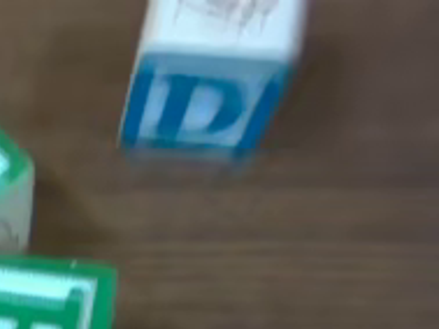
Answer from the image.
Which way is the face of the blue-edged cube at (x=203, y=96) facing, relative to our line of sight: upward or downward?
down
